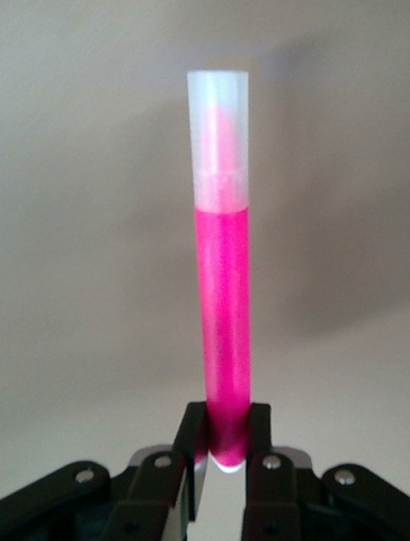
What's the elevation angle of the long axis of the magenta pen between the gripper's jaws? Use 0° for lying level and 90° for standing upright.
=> 15 degrees.
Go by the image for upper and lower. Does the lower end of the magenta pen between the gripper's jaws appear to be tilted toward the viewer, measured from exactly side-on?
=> No.
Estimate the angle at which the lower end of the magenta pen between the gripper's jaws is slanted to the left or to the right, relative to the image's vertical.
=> 2 degrees to the right.
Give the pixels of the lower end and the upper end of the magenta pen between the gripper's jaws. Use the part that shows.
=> <228, 471> and <218, 71>
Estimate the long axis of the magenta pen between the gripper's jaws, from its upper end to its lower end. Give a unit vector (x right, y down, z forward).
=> x=0.04, y=0.96, z=0.29
